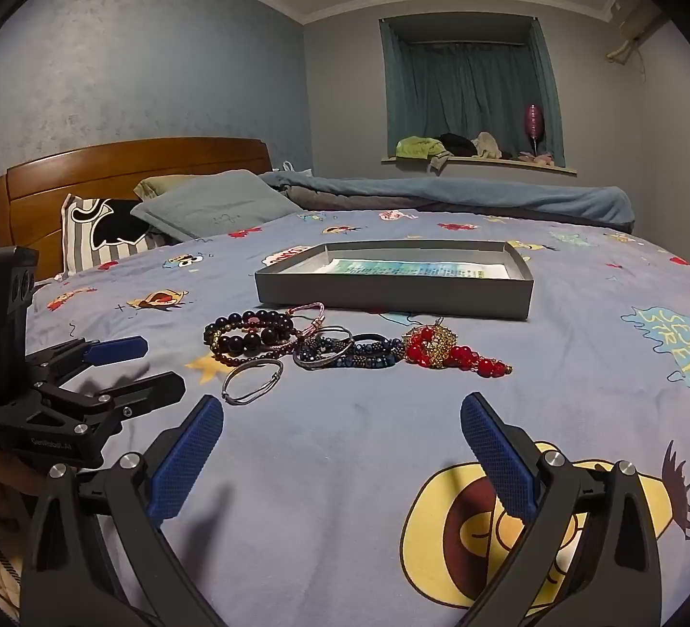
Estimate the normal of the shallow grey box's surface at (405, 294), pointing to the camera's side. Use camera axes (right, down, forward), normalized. x=-0.38, y=0.41, z=-0.83
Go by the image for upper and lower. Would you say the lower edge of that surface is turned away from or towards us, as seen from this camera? Away from us.
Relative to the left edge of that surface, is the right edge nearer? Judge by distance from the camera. Yep.
